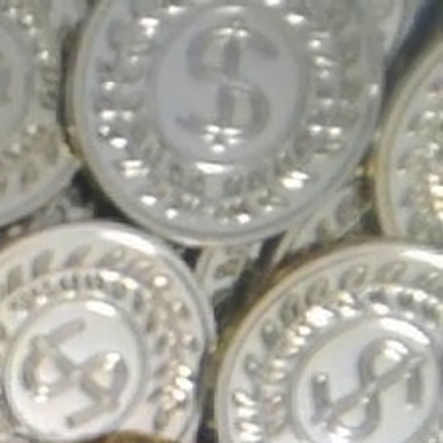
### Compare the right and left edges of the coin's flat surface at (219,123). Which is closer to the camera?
Left.

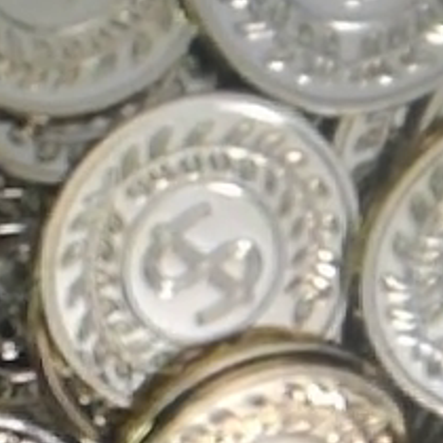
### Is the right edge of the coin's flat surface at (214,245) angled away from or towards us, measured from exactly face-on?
Away.

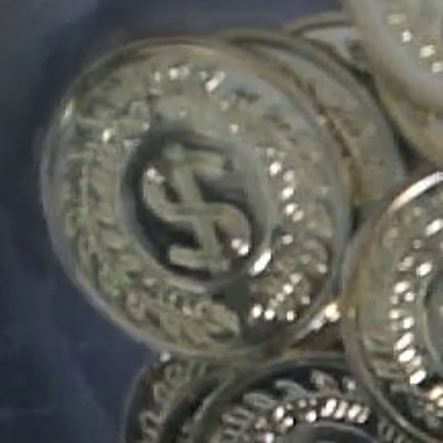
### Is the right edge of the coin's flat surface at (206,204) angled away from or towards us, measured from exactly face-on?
Towards.

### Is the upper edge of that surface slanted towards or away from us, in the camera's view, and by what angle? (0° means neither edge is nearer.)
Towards by 5 deg.

